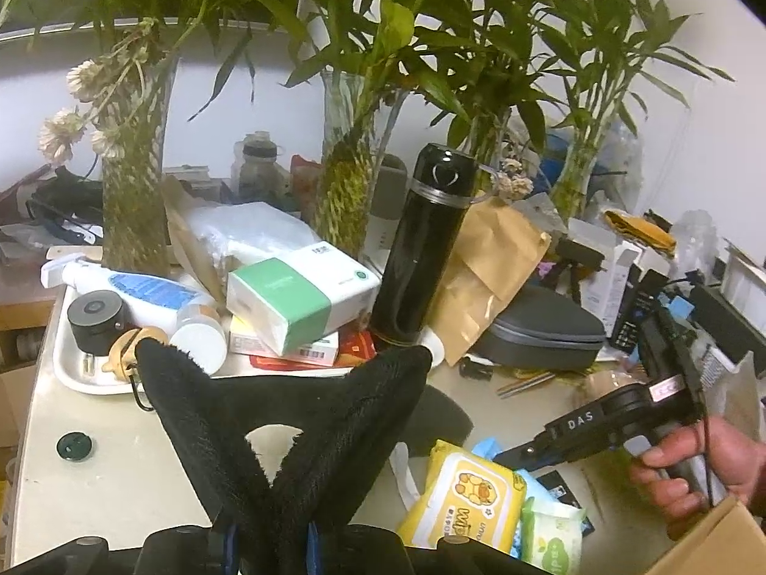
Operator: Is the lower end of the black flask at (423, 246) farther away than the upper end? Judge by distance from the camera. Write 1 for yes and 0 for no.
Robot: 1
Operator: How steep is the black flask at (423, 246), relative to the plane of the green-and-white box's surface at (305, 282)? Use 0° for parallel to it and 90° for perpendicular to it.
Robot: 80 degrees
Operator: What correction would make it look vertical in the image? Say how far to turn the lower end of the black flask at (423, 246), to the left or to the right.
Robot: Turn it to the right by 19 degrees
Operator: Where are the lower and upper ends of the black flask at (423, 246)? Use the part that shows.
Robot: (388, 342) and (454, 149)
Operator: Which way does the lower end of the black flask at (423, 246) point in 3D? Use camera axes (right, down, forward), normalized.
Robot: x=-0.29, y=0.87, z=0.41
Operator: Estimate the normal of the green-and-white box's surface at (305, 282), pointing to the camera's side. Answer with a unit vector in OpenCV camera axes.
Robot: x=0.30, y=-0.77, z=-0.56
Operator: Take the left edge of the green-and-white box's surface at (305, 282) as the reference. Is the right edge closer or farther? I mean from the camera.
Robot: Farther
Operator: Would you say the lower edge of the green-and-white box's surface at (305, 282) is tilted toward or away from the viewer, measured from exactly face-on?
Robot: Toward the viewer
